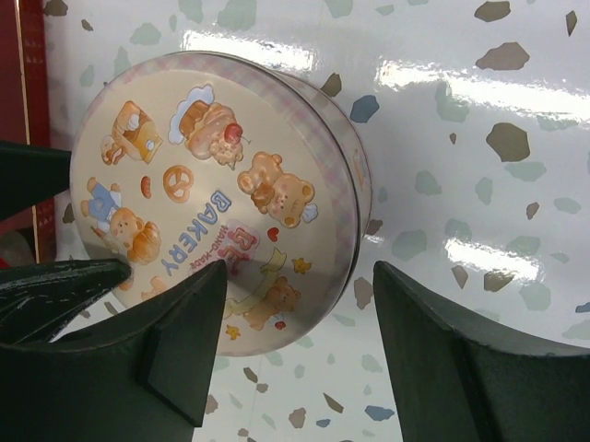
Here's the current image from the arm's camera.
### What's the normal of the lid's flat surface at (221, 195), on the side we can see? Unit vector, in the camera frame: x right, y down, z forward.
[-0.28, 0.30, -0.91]

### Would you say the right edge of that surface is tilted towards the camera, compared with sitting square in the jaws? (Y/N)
Y

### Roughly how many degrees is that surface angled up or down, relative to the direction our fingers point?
Up by 31°.

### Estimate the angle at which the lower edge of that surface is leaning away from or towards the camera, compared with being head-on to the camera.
Away by 16°.

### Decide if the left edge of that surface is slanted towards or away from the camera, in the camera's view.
Away.

